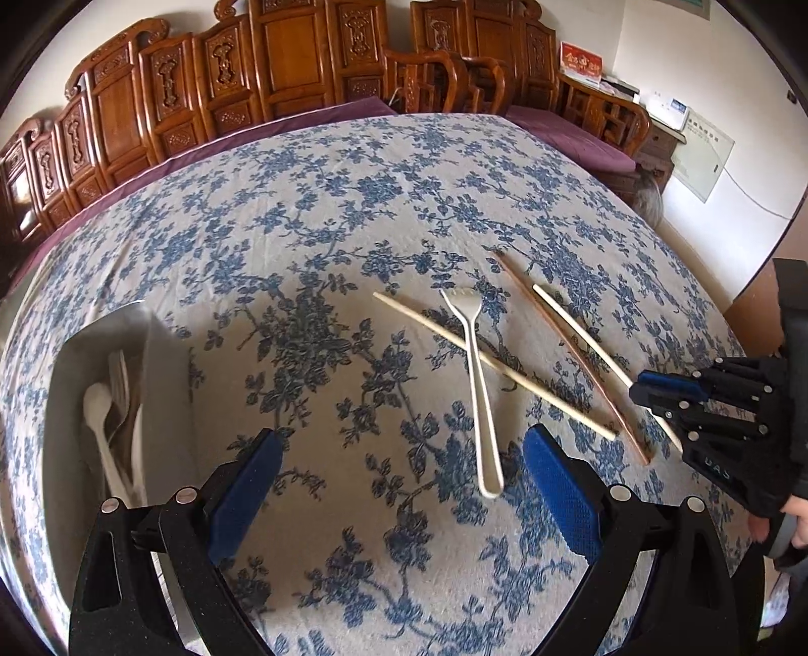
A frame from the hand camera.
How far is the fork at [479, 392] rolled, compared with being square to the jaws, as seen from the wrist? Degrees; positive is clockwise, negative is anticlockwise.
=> -6
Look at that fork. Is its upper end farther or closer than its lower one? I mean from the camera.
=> farther
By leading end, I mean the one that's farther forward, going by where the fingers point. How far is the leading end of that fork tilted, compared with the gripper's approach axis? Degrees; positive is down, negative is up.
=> -53
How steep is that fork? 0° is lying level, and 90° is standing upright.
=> 10°
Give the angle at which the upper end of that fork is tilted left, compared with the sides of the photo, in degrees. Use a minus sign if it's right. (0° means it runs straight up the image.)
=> 8
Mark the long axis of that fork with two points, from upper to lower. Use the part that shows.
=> [461, 285] and [491, 498]
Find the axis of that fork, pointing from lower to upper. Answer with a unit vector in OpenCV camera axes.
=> [-0.08, -0.91, 0.41]
